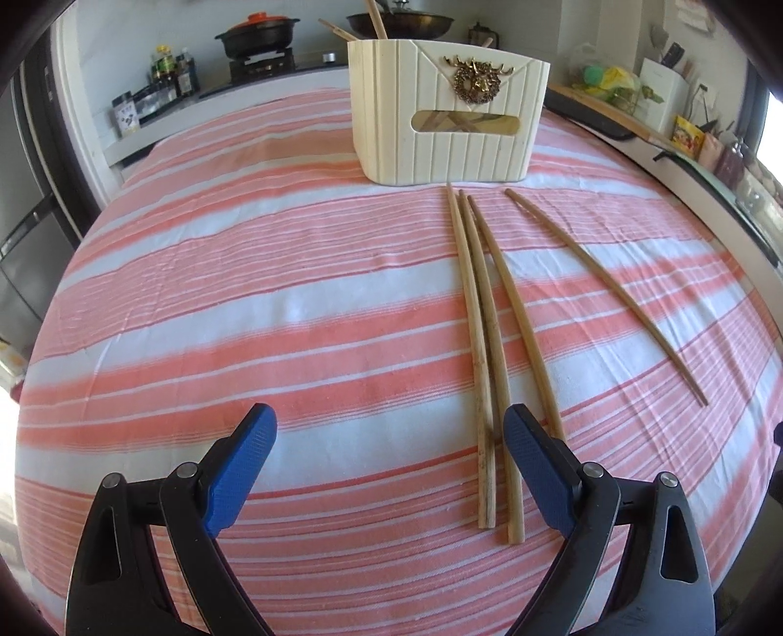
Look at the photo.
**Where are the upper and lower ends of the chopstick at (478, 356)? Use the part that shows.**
(450, 184) and (487, 528)

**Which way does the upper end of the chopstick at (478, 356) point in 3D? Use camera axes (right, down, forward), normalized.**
x=0.05, y=-0.81, z=0.59

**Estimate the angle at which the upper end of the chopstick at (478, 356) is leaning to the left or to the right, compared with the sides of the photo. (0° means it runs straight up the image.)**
6° to the left

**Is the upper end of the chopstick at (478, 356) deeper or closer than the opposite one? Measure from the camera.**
deeper

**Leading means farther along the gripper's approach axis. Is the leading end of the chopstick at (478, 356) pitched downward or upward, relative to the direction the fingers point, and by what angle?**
40° upward

